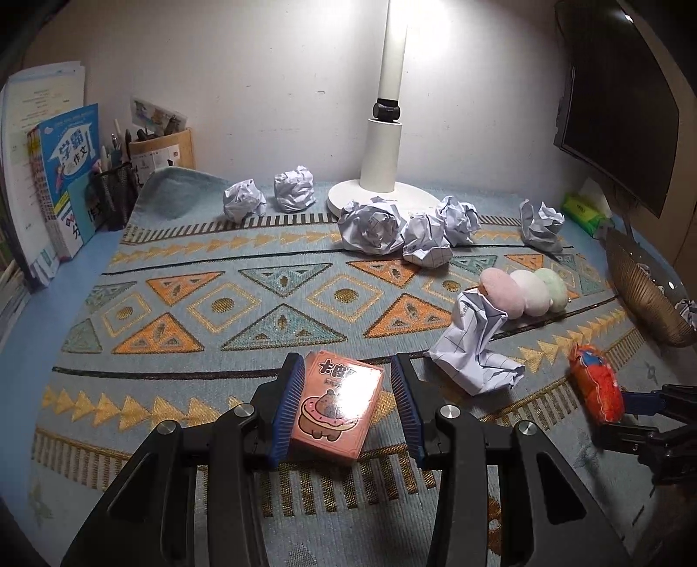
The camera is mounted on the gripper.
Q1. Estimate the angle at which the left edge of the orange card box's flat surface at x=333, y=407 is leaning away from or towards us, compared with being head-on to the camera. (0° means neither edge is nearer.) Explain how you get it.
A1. Normal (right, down, forward): [0.08, -0.66, -0.74]
Result: towards by 2°

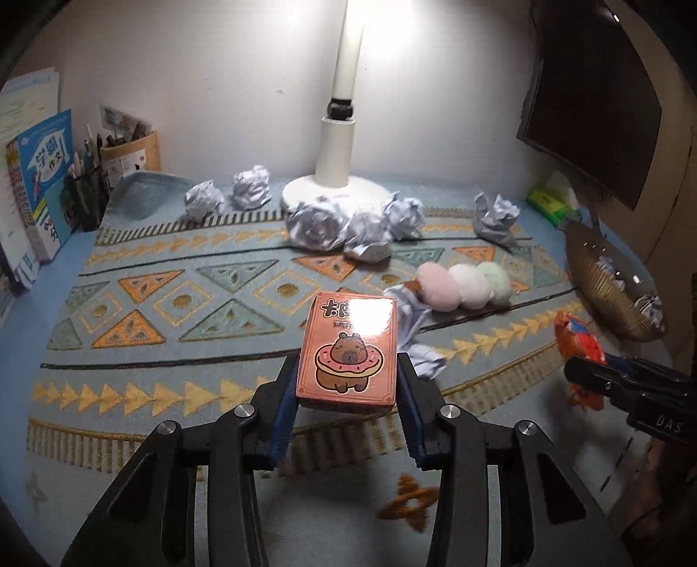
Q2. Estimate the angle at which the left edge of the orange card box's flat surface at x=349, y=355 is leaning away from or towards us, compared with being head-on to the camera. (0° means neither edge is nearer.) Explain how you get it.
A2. Normal (right, down, forward): [0.00, -0.60, -0.80]
Result: 0°

